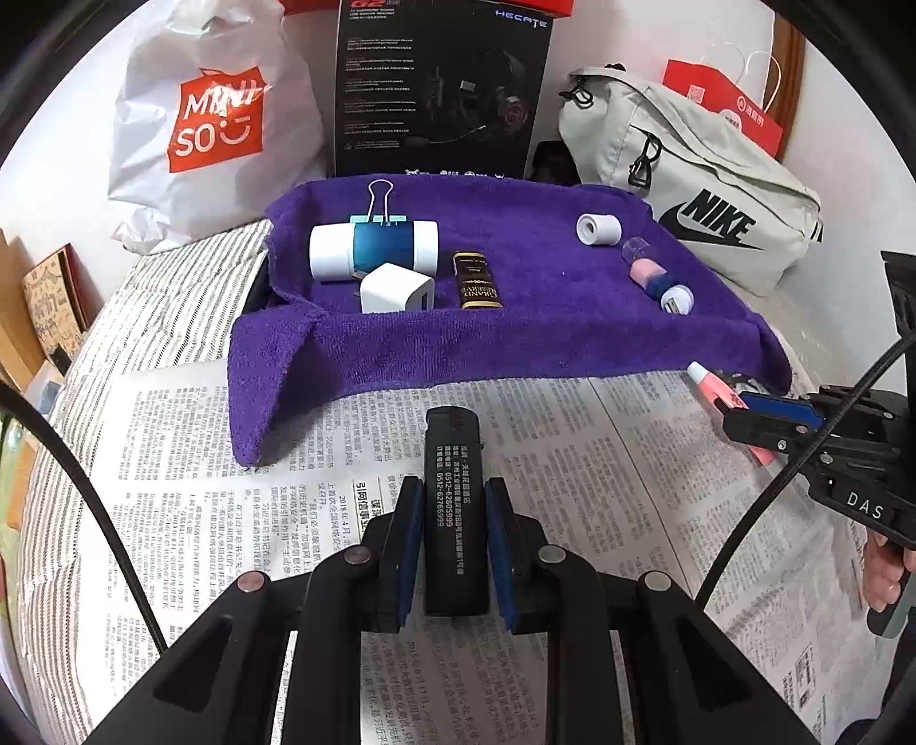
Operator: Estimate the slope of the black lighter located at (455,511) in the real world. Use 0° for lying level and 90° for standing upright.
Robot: 1 degree
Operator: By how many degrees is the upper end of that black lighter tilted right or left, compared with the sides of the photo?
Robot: left by 2 degrees
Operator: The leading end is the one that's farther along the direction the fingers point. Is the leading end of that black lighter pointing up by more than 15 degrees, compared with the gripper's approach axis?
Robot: yes
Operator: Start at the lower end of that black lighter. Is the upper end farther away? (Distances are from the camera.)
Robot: yes
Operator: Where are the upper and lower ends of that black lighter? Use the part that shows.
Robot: (451,405) and (459,617)
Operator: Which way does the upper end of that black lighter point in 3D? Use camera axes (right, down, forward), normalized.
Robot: (-0.04, -0.74, 0.67)
